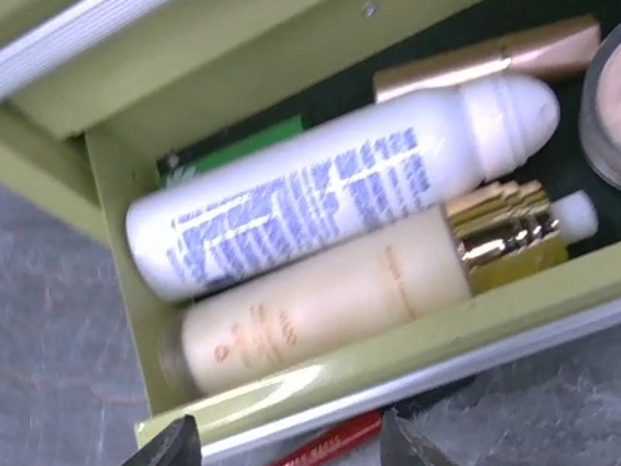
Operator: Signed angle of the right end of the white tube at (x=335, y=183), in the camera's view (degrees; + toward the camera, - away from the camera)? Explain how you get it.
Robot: Ends: right (x=556, y=98); left (x=133, y=261)
Axis, left to right (right, down, forward): (0.93, -0.34, -0.17)
Result: 7
